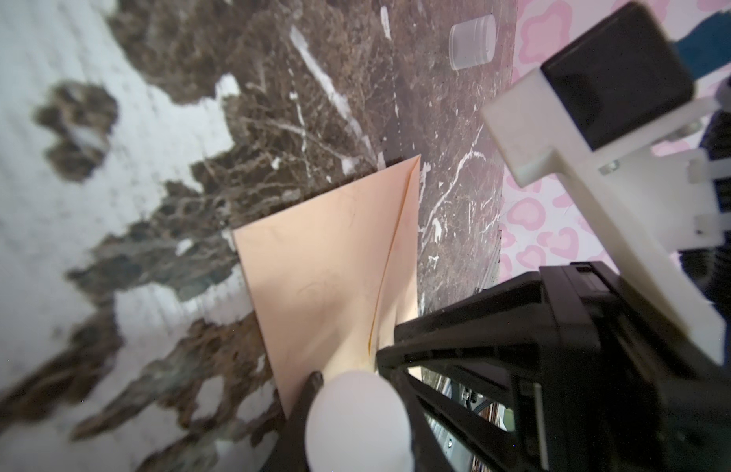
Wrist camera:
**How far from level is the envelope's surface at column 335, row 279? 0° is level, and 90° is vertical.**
1°

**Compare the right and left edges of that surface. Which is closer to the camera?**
The left edge

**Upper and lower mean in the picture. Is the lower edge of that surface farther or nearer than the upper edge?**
Farther

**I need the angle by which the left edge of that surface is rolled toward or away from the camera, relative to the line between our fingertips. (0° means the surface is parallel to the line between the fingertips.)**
54° toward the camera

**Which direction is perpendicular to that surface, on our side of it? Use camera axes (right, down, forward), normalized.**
[0.83, 0.12, -0.54]

